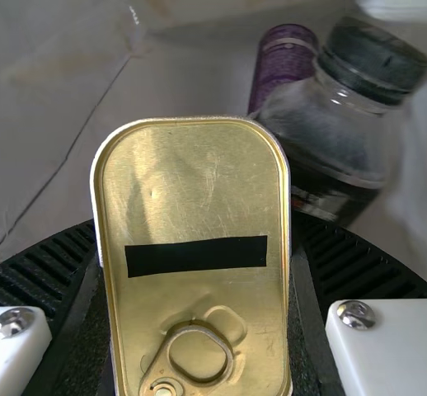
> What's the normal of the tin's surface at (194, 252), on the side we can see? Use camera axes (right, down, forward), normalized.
(0.05, 0.07, -1.00)
